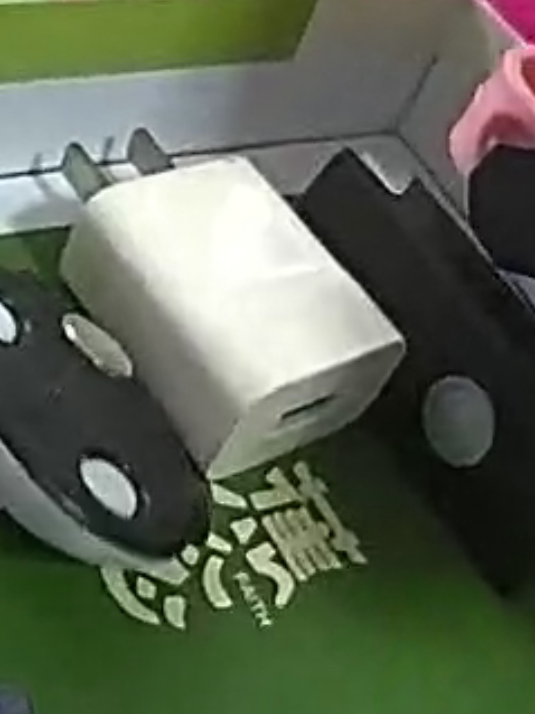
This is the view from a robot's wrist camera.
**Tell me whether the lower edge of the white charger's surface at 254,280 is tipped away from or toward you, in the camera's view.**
toward

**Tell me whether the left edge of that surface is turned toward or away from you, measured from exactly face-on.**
toward

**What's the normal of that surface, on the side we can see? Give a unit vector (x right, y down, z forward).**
x=0.37, y=-0.62, z=-0.69

